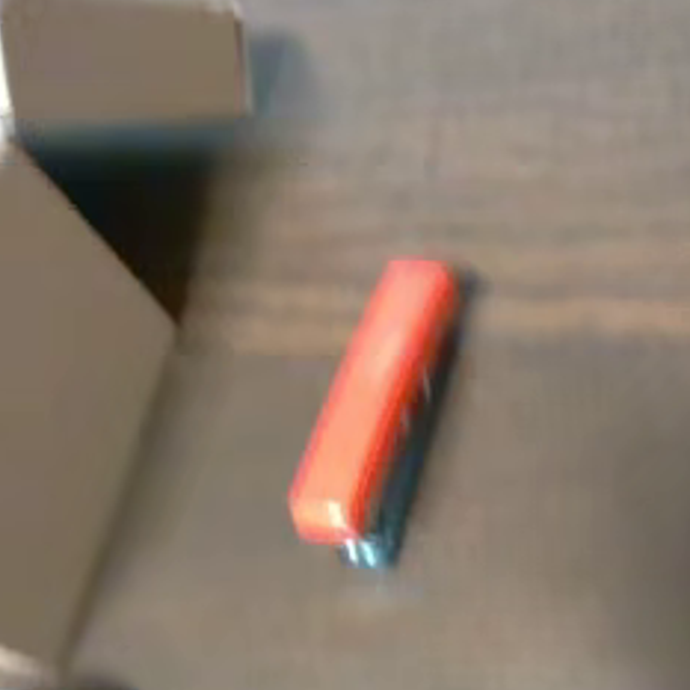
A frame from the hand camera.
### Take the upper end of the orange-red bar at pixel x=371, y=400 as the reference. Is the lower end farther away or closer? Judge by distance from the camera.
Closer.

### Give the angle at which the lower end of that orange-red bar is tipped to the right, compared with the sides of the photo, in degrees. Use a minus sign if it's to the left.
-22

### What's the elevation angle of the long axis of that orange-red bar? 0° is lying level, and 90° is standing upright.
6 deg.

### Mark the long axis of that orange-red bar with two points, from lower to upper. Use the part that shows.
x=315, y=542 and x=427, y=257

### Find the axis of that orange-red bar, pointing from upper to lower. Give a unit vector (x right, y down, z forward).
(-0.33, 0.77, -0.54)

